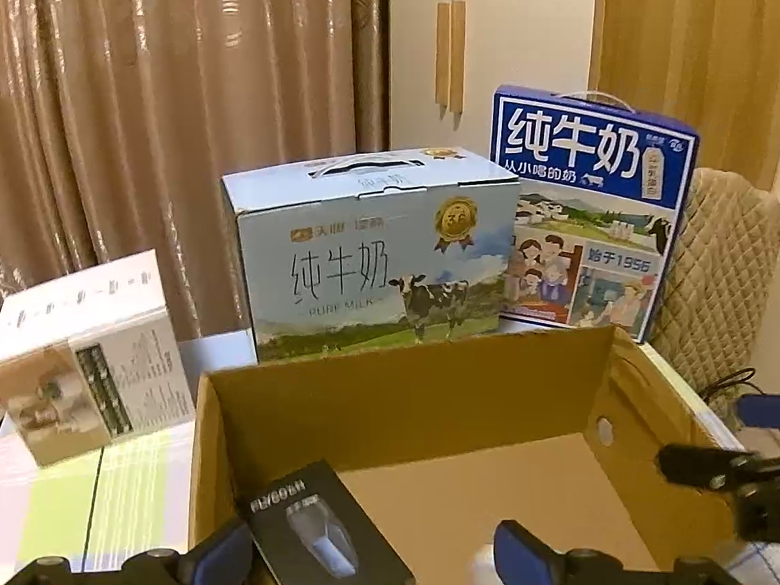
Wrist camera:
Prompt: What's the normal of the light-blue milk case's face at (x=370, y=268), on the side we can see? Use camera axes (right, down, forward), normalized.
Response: (0.39, 0.46, -0.80)

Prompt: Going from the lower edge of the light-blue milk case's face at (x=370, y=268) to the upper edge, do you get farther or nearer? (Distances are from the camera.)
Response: nearer

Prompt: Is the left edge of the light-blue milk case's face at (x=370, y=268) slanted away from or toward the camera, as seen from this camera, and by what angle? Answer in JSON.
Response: {"direction": "toward", "degrees": 23}

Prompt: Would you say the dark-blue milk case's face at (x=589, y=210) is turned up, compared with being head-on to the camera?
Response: no

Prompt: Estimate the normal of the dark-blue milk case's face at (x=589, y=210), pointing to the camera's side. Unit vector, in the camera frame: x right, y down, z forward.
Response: (-0.25, 0.47, -0.84)

